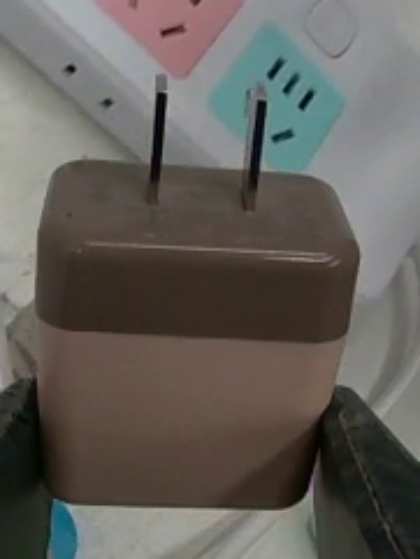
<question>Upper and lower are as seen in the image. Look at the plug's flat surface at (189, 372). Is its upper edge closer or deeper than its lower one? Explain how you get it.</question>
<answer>Normal (right, down, forward): x=0.04, y=0.49, z=-0.87
Result: closer</answer>
